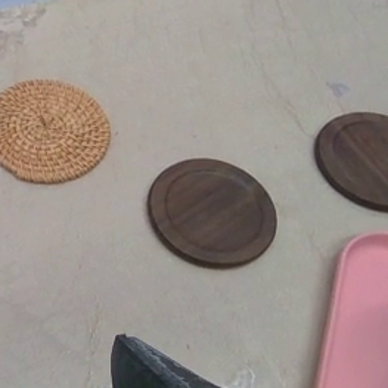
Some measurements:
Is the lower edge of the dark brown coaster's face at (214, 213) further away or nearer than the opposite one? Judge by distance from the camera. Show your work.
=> Normal (right, down, forward): [0.28, -0.55, -0.78]
Result: nearer
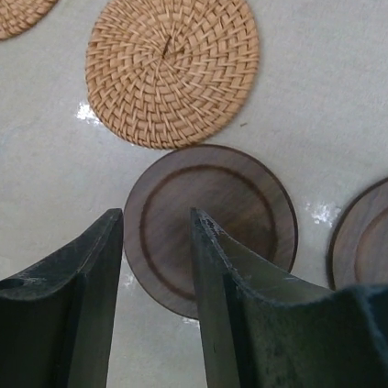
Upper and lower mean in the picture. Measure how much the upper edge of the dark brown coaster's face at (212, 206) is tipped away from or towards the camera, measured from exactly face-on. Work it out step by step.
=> Normal (right, down, forward): [-0.20, 0.03, -0.98]
Result: towards by 4°
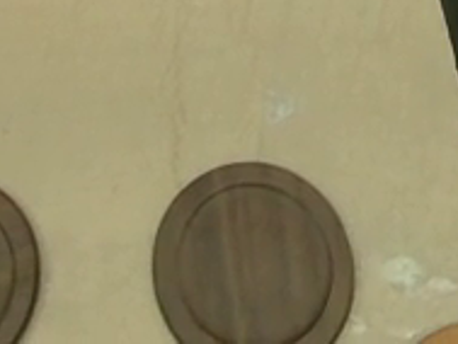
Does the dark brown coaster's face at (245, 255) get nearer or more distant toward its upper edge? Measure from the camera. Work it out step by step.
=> Normal (right, down, forward): [0.01, -0.30, -0.95]
Result: more distant
